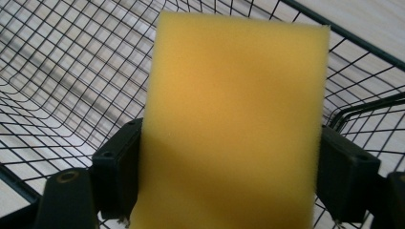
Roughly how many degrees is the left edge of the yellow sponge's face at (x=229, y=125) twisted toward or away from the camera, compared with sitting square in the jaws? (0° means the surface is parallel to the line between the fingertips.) 3° away
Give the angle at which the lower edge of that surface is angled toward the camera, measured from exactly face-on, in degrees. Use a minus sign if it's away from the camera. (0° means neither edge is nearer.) -3
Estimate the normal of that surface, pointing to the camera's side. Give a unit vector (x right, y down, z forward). (-0.04, 0.01, -1.00)
